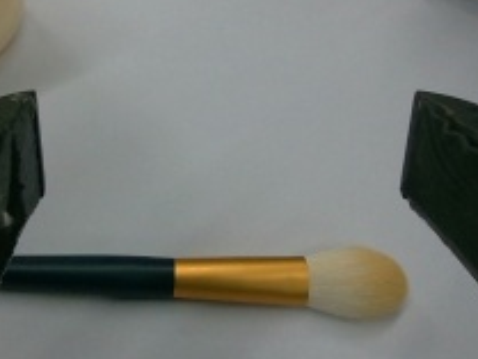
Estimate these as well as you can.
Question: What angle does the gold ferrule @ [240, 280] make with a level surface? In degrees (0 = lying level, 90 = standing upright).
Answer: 1 degree

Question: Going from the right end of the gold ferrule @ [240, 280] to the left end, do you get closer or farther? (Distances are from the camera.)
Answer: closer

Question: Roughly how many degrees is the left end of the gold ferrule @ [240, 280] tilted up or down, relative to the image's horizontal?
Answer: up by 3 degrees

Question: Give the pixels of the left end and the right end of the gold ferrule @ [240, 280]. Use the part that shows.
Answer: [174, 277] and [308, 284]

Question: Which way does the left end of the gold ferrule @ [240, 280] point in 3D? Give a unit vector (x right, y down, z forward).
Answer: (-0.98, -0.05, -0.19)

